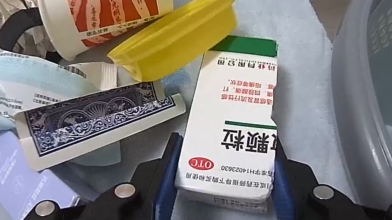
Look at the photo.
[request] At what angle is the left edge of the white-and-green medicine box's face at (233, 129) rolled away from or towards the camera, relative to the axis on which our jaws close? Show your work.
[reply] Normal (right, down, forward): x=-0.10, y=-0.43, z=-0.90
Line between the fingertips: x=0.99, y=0.01, z=-0.10
Result: 1° away
